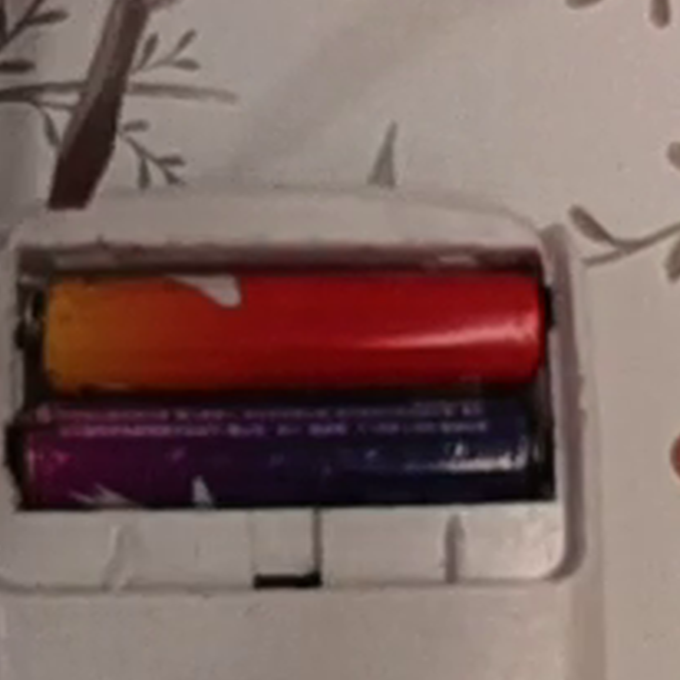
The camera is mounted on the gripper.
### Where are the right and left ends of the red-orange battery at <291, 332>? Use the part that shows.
<542, 325> and <40, 340>

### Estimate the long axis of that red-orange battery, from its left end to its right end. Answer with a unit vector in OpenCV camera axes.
(0.99, -0.03, 0.11)

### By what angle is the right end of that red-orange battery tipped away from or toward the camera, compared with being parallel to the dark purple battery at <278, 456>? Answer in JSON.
{"direction": "away", "degrees": 1}

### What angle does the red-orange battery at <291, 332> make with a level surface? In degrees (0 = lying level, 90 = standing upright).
1 degree.

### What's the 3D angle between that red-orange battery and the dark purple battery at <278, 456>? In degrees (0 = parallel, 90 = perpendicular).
3 degrees.

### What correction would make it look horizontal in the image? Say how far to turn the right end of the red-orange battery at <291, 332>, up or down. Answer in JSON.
{"turn": "down", "degrees": 2}

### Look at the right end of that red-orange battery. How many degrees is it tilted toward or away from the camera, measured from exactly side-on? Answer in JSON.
{"direction": "away", "degrees": 4}

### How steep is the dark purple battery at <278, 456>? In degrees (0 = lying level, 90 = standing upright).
0 degrees.

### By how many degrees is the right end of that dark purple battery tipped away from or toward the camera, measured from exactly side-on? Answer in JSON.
{"direction": "away", "degrees": 3}

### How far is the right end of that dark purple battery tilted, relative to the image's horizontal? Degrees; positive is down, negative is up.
1

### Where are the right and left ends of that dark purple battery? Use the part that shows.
<543, 459> and <14, 450>

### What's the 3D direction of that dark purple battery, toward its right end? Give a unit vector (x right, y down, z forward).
(1.00, 0.02, 0.09)

